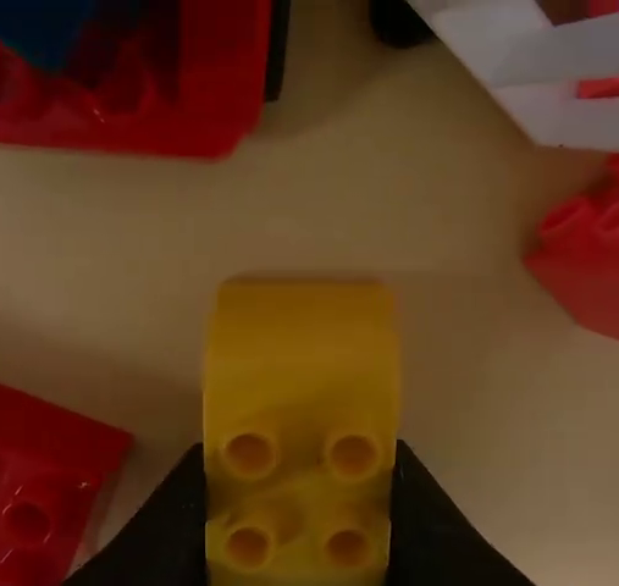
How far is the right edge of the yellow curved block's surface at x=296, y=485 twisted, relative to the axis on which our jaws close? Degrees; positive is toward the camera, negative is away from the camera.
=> 2
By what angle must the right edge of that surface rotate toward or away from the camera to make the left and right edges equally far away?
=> turn it away from the camera by 1 degree
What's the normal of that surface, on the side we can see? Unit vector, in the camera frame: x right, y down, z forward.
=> [0.01, -0.02, -1.00]
